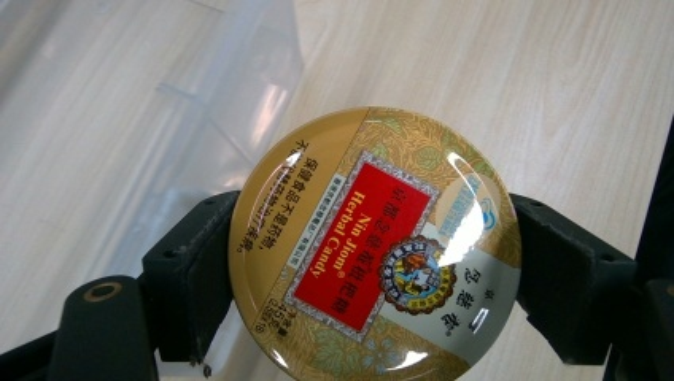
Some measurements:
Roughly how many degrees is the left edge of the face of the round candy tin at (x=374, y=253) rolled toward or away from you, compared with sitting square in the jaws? Away by 1°
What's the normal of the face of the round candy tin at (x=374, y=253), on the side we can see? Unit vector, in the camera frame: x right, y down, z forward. (-0.02, -0.06, -1.00)
